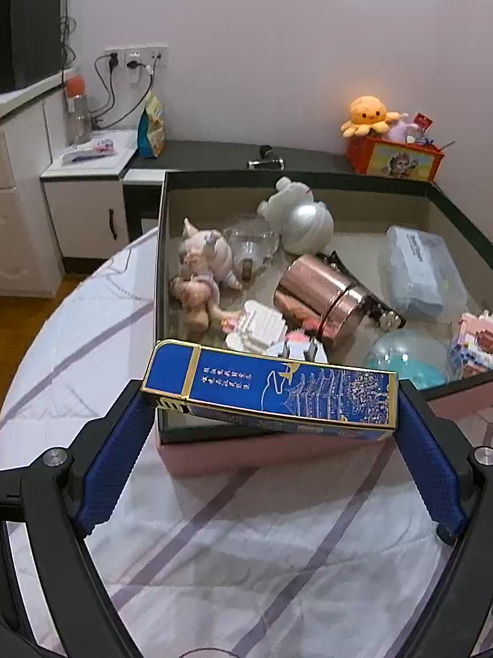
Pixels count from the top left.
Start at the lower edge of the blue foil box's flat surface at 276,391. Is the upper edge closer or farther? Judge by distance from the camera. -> Farther.
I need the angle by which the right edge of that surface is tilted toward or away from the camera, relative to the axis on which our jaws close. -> Away by 3 degrees.
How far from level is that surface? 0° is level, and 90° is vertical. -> 9 degrees.
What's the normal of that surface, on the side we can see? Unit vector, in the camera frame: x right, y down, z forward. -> (0.02, -0.53, -0.84)
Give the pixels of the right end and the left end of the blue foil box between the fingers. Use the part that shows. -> 398,410 and 145,369
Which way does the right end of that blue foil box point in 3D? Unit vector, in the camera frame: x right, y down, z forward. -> (0.98, 0.17, -0.08)
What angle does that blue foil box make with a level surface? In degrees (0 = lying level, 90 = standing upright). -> 2 degrees.
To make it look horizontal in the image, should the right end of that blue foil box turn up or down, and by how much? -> Turn it up by 9 degrees.
